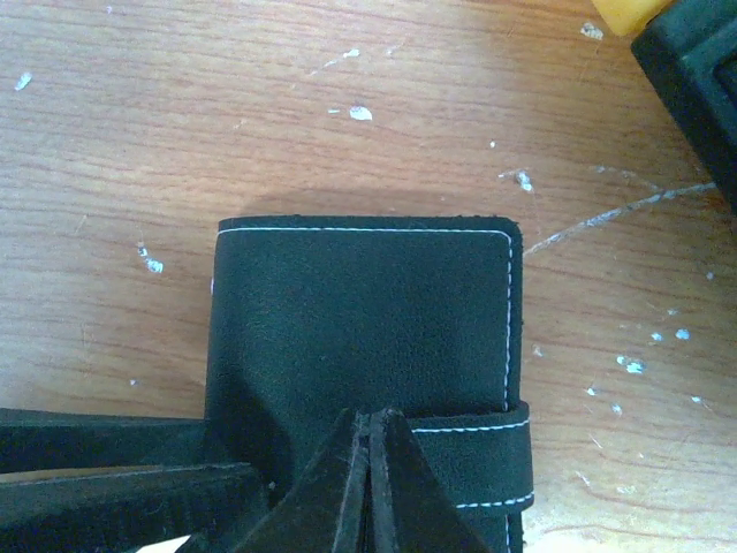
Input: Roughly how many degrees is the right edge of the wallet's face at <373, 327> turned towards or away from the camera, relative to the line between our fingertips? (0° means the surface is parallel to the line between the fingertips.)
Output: 4 degrees towards
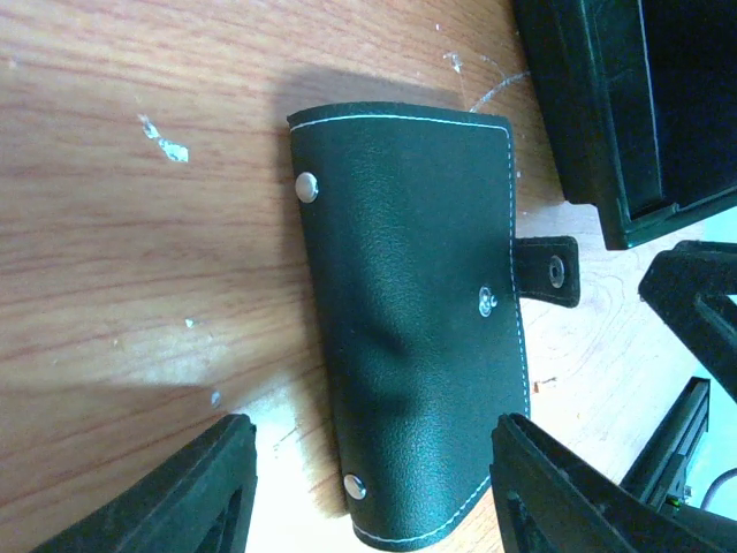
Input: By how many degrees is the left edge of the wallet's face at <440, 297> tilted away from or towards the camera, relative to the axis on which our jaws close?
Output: 46 degrees towards
